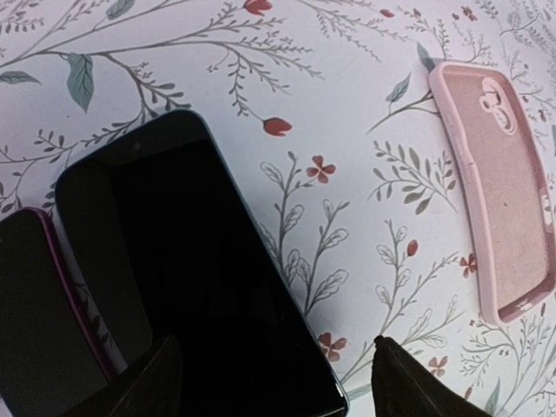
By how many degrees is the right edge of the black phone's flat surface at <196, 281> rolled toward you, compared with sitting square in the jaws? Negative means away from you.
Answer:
-7
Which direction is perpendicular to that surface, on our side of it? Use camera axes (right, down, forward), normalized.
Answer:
(0.13, -0.14, -0.98)
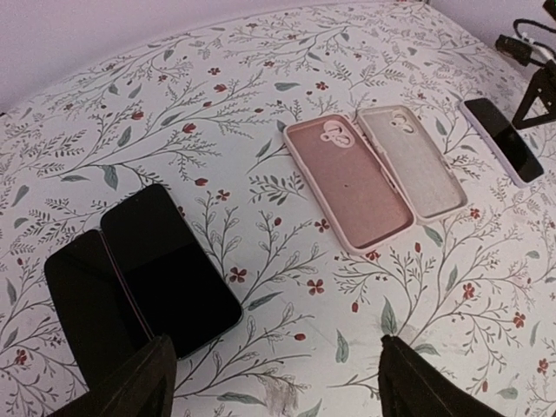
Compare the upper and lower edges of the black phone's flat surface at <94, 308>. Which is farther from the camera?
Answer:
The upper edge.
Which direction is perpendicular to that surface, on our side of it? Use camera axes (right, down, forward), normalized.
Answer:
(0.06, -0.47, -0.88)
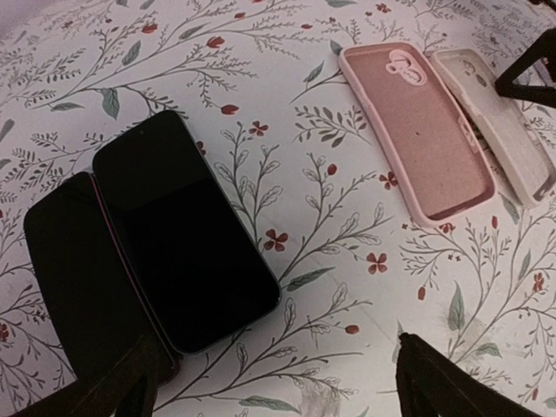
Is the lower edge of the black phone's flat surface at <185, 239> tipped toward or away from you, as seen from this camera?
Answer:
Toward me.
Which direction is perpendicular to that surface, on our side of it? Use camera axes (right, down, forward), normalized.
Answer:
(0.02, -0.27, -0.96)
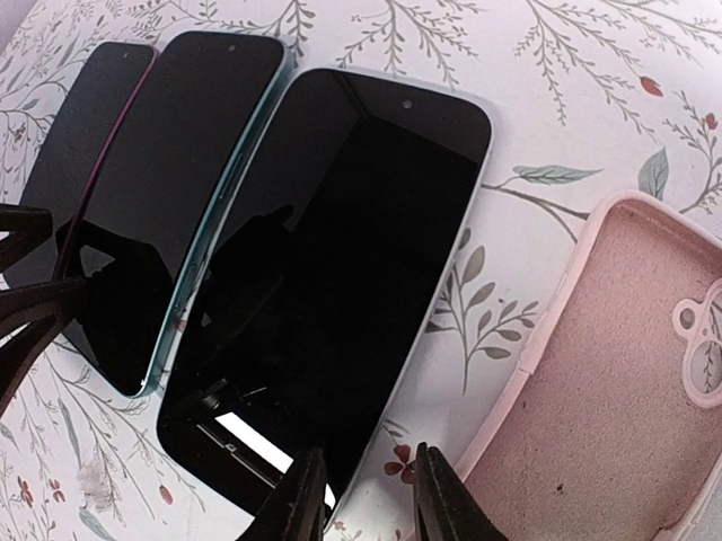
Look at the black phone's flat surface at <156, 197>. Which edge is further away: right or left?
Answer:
The left edge.
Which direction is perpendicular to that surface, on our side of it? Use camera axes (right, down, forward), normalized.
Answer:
(-0.24, -0.12, -0.96)
